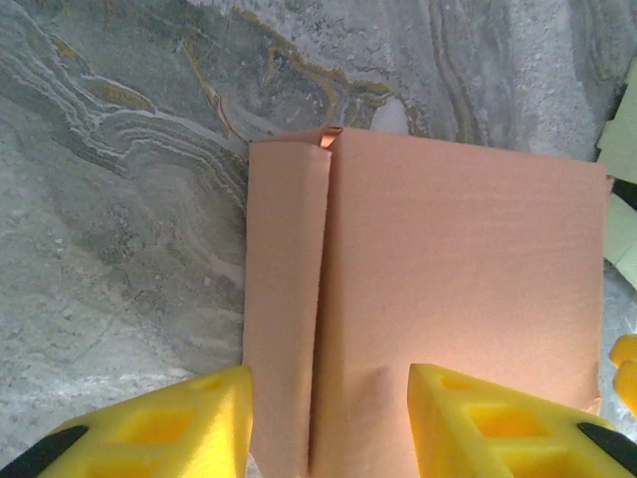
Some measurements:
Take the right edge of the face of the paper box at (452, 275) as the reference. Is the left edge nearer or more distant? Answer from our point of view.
nearer
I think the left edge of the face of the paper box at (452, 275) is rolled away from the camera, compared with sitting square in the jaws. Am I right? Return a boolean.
false
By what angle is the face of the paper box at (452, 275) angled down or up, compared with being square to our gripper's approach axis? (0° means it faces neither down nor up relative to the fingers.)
up by 22 degrees
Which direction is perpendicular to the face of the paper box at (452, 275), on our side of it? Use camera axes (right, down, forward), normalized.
[0.54, 0.05, -0.84]
